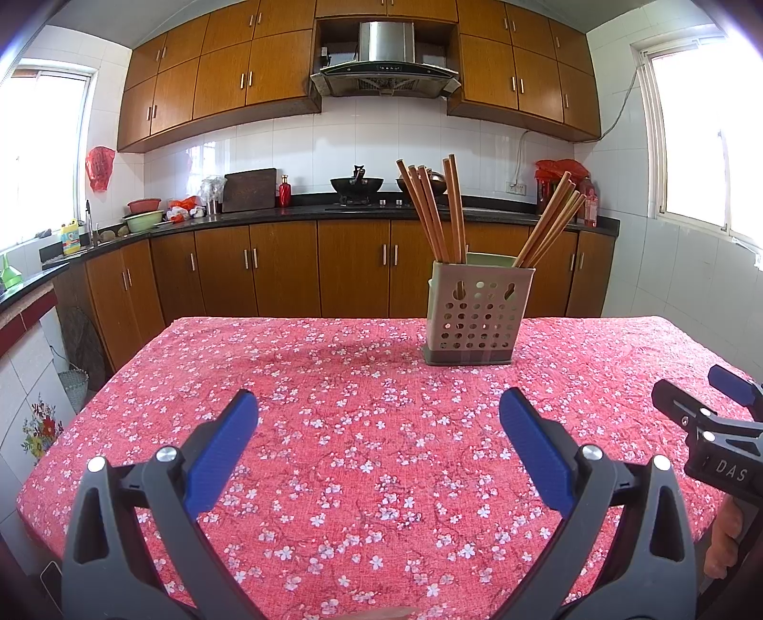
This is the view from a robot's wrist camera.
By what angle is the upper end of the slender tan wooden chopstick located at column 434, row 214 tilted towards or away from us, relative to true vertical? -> 24° towards us
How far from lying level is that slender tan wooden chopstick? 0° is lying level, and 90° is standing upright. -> 62°
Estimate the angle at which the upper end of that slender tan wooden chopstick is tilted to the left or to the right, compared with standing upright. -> 17° to the left
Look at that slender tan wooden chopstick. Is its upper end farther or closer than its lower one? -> Closer
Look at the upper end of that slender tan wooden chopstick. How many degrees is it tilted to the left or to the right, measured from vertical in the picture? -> 15° to the left
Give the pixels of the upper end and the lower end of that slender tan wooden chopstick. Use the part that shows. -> column 420, row 165 and column 446, row 263
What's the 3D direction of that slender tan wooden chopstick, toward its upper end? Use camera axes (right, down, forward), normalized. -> (-0.31, -0.70, -0.65)
